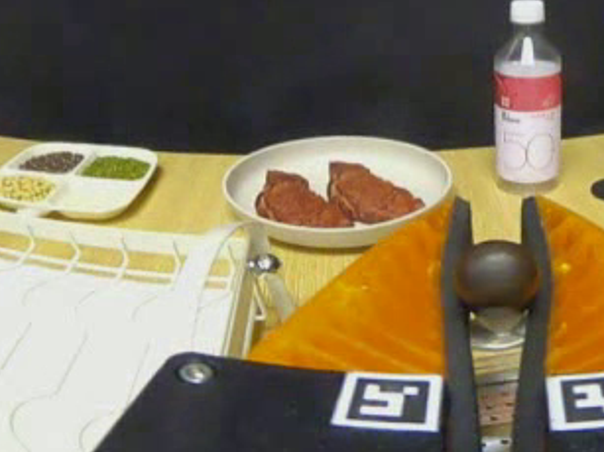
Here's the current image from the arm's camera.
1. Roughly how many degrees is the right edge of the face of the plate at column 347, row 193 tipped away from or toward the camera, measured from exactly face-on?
7° toward.
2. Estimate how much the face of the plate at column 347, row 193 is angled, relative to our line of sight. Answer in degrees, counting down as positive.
-59
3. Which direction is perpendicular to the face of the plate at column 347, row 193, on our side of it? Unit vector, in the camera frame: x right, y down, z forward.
(-0.09, -0.82, -0.56)
